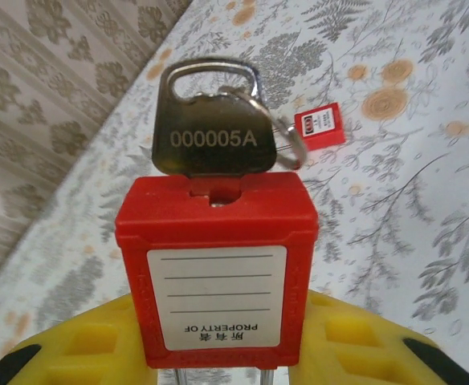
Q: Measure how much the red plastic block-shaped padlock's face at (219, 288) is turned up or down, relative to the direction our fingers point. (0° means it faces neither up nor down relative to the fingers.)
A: 1° down
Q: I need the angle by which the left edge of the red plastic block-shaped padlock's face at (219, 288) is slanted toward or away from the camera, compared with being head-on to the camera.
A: 1° toward
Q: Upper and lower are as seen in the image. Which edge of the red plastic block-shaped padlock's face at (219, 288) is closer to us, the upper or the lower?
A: upper
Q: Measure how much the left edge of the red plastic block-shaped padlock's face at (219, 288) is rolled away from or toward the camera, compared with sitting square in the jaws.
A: 0°
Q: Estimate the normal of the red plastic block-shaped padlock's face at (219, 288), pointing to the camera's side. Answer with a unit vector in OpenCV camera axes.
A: (0.06, 0.45, -0.89)
